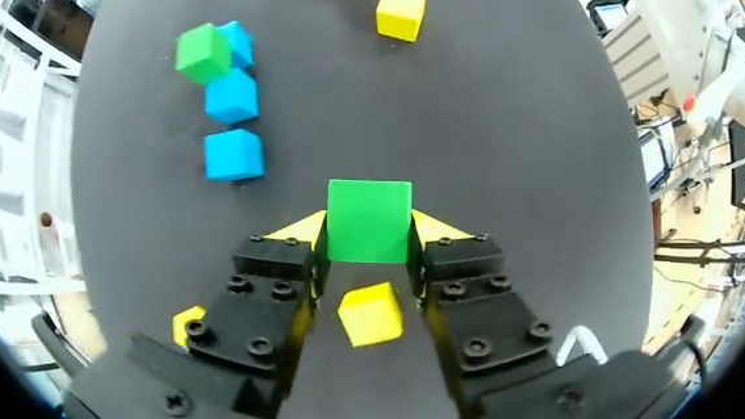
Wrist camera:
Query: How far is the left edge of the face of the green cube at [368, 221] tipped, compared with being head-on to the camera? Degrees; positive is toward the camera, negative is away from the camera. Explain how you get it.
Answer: Normal (right, down, forward): x=-0.03, y=0.11, z=-0.99
Result: -3
